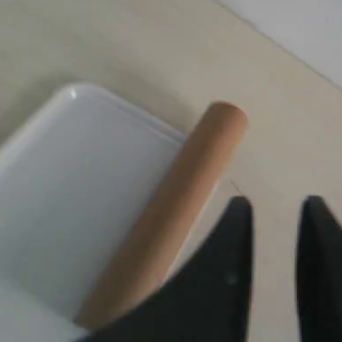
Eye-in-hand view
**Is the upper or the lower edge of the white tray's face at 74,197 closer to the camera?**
Lower

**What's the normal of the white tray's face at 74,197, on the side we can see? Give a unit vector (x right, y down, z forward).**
(0.21, -0.39, -0.90)

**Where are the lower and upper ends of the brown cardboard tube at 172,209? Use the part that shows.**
98,335 and 233,105

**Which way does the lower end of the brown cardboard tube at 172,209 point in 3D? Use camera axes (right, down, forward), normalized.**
(-0.47, 0.79, -0.38)

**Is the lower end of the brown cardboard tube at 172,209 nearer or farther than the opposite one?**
Nearer

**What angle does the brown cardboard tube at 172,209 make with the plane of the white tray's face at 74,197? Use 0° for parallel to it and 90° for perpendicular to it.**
4°

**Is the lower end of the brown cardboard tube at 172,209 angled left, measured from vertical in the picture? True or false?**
True

